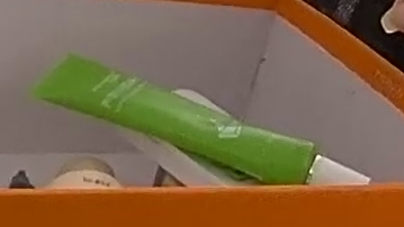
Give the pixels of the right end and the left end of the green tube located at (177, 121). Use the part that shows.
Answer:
(310, 177) and (41, 68)
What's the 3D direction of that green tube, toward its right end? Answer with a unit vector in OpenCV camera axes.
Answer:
(0.88, 0.33, -0.33)
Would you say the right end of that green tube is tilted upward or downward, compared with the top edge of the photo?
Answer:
Downward.
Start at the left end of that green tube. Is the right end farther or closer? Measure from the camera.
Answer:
Closer.
